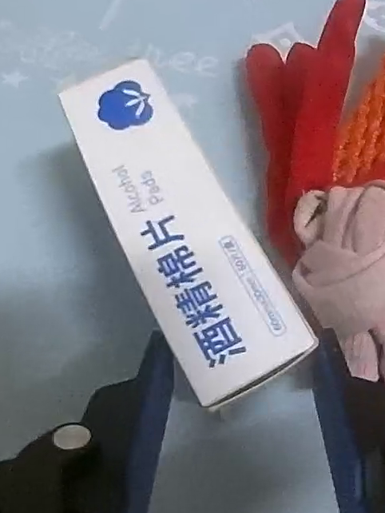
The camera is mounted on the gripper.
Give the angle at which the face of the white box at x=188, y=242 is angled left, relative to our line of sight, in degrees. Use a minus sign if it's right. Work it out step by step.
Normal (right, down, forward): x=-0.05, y=-0.36, z=-0.93
Result: 4
